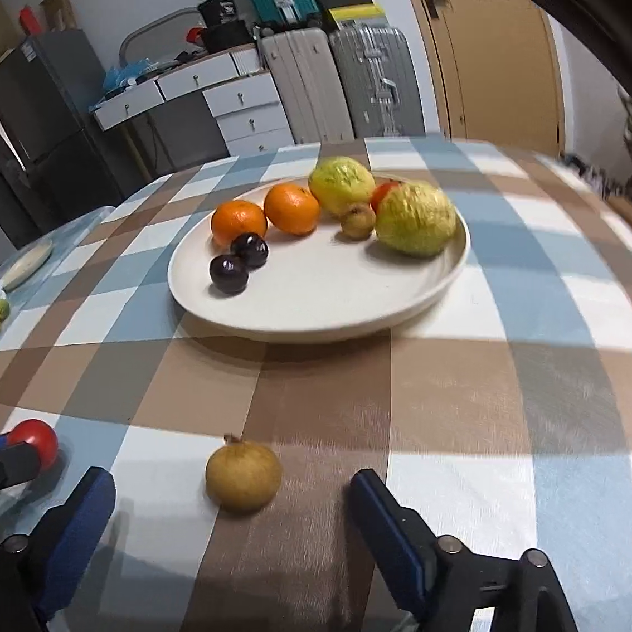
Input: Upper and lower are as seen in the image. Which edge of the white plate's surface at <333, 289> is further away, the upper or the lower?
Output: The upper edge
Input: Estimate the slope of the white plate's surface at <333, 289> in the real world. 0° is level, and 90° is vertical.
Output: 1°
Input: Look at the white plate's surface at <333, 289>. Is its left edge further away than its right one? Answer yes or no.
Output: Yes
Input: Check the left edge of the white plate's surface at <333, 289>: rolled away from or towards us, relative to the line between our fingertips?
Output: Away from us
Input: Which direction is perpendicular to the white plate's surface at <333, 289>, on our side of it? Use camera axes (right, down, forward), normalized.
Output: [-0.15, -0.72, -0.67]
